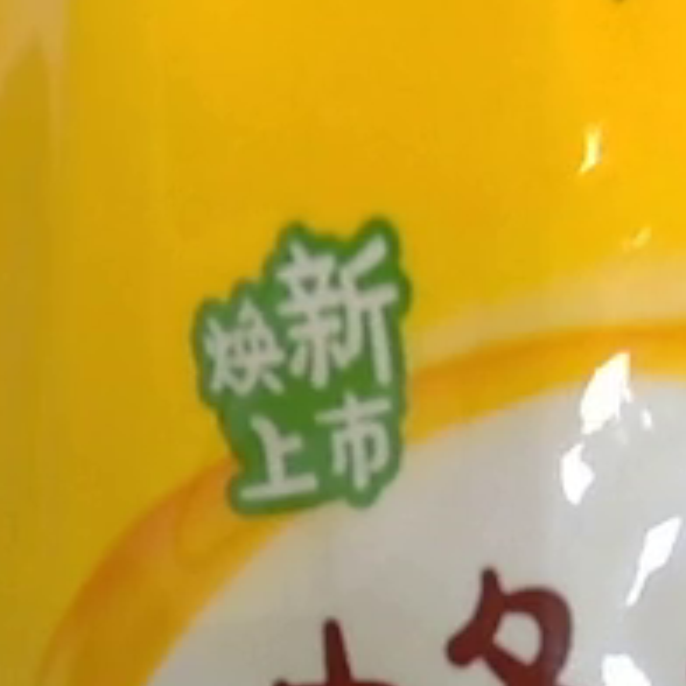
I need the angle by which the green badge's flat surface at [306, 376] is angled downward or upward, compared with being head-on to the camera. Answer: Up by 1°.
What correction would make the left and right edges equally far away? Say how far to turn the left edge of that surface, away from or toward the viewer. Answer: Turn it toward the viewer by 15°.
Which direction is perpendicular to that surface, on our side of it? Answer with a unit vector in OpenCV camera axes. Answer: x=-0.23, y=-0.04, z=-0.97
